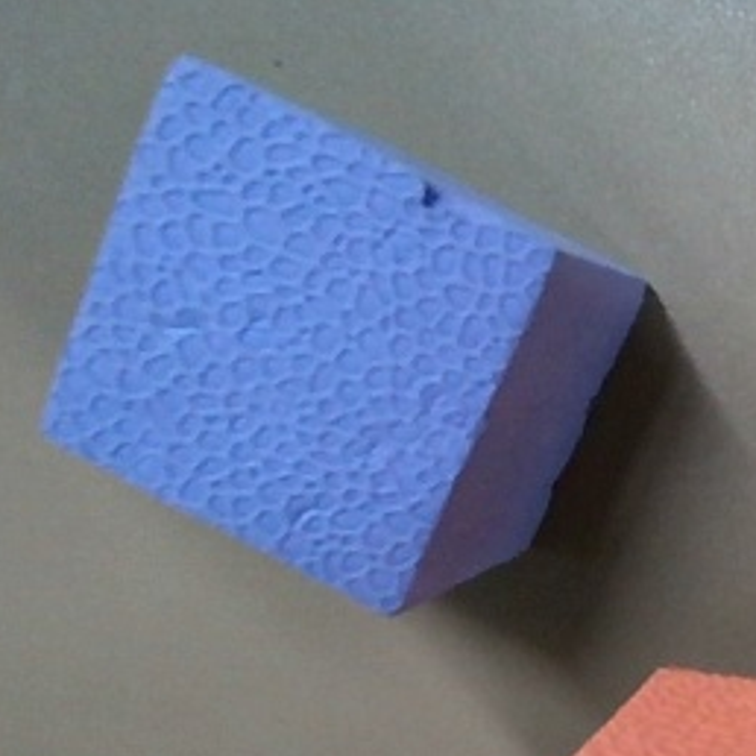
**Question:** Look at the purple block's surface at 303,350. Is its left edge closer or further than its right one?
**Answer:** further

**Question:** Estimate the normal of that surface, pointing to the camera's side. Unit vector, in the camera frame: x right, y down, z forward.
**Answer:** x=-0.44, y=0.02, z=-0.90

